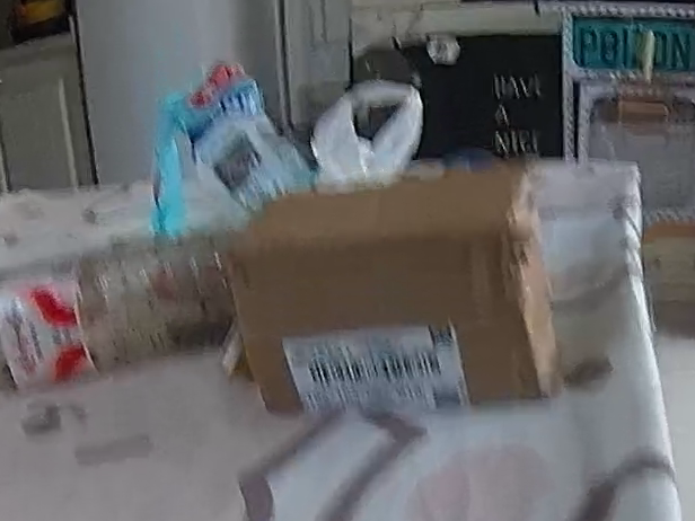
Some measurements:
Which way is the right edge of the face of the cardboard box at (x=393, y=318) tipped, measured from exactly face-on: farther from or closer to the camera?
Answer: closer to the camera
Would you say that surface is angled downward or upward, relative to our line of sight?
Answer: downward
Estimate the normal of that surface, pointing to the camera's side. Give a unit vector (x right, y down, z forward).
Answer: [-0.20, 0.37, -0.91]
